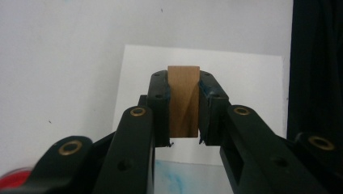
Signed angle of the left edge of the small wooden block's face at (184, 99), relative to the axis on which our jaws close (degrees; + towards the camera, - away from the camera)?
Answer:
1
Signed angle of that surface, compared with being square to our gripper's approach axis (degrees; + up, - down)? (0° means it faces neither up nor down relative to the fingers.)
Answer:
6
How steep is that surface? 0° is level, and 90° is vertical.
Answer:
22 degrees
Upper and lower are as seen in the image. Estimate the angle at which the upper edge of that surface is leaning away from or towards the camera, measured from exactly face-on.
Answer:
12 degrees towards
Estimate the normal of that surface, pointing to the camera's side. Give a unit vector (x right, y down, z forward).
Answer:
x=0.02, y=0.20, z=-0.98
